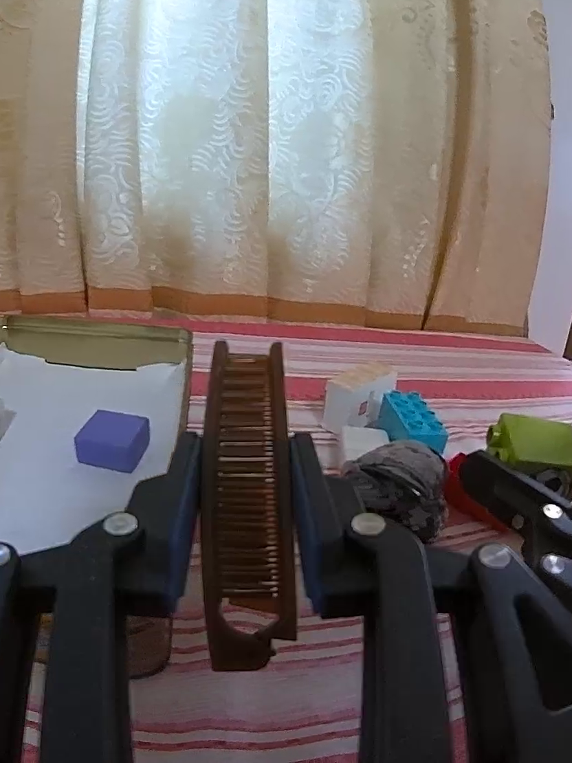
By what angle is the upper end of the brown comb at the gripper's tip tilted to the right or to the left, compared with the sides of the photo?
3° to the left
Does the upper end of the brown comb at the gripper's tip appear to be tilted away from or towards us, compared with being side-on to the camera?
Away from us
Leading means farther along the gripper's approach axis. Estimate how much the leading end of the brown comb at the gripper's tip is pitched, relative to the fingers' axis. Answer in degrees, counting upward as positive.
32
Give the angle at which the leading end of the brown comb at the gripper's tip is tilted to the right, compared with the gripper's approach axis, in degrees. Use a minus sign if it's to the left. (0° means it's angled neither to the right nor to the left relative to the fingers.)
-3
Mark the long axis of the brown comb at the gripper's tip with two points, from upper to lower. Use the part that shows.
(239,340) and (257,670)
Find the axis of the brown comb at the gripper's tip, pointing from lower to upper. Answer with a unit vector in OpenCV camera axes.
x=-0.11, y=-0.80, z=0.60
